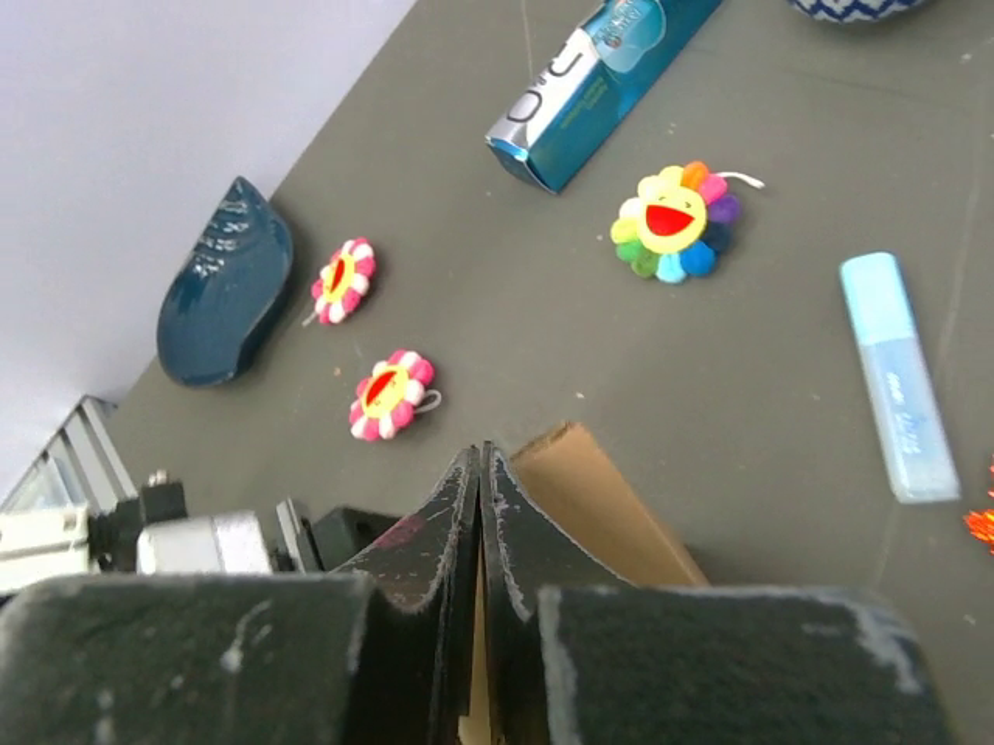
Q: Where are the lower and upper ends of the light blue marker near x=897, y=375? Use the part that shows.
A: x=928, y=502 and x=866, y=254
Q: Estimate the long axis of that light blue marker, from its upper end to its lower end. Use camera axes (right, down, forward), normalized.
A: (0.00, 0.93, -0.36)
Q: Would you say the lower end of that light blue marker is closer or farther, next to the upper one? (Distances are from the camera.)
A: Closer.
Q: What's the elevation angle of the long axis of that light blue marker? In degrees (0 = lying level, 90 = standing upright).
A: 3°.
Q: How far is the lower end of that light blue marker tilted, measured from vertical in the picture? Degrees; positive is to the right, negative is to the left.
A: 14
